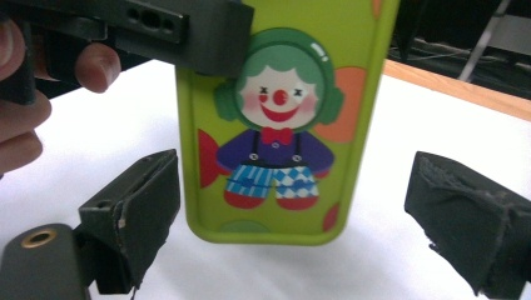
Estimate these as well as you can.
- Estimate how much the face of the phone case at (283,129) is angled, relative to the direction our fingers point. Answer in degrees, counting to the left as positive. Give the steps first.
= Normal (right, down, forward): x=0.02, y=0.42, z=-0.91
Fingers: x=-0.01, y=-0.31, z=0.95
Result: -1
